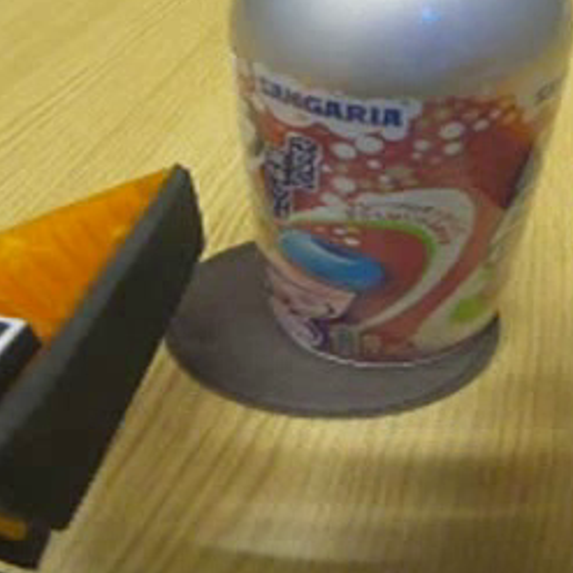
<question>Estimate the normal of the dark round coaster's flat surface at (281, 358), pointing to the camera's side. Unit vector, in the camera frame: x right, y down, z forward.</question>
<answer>x=-0.05, y=-0.63, z=-0.78</answer>
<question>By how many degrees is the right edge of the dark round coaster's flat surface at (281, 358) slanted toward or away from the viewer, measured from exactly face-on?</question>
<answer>4 deg toward the viewer</answer>
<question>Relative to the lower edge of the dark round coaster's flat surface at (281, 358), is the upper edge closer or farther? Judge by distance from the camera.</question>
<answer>farther</answer>
